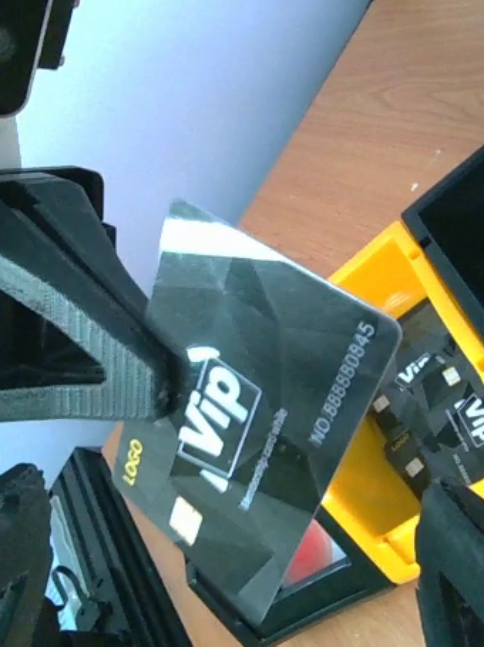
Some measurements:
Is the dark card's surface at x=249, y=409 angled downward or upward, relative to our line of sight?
Down
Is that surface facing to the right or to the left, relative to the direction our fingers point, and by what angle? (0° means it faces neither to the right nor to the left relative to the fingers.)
Left by 38°
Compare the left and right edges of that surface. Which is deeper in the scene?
Left
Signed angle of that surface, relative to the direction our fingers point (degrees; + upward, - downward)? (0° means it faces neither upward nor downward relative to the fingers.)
14
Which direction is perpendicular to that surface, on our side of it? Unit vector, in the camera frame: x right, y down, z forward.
[-0.60, 0.23, -0.76]
